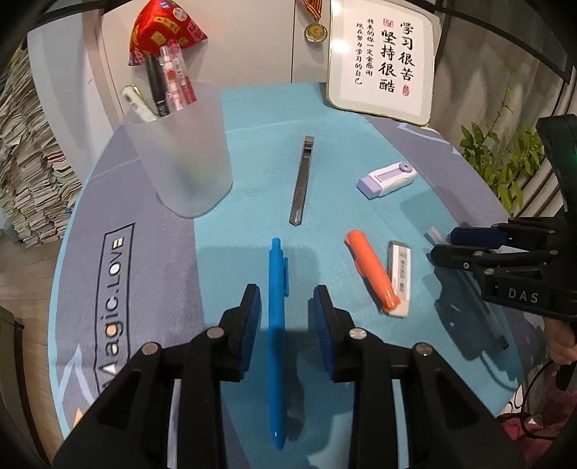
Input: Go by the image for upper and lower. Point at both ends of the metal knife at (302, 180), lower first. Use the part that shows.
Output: (294, 226) and (310, 136)
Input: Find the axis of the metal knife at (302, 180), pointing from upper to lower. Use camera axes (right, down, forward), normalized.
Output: [-0.16, 0.83, -0.53]
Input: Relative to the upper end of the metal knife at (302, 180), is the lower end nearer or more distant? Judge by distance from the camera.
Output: nearer
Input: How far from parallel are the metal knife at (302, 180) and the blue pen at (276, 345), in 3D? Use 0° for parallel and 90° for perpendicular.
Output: 10 degrees
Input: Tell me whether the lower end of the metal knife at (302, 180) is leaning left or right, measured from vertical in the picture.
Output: left
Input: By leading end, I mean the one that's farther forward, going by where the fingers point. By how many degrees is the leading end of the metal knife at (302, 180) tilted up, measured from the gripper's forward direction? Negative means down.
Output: 43
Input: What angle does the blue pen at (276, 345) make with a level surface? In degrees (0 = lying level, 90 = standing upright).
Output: 1 degree
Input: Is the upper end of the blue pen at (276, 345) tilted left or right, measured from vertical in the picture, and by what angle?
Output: 0 degrees
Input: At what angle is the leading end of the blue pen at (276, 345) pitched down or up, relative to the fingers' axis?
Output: 40 degrees up
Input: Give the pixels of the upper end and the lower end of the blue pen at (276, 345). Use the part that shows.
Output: (277, 237) and (278, 449)
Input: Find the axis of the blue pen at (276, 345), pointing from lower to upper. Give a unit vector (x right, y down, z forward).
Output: [-0.01, -0.82, 0.57]
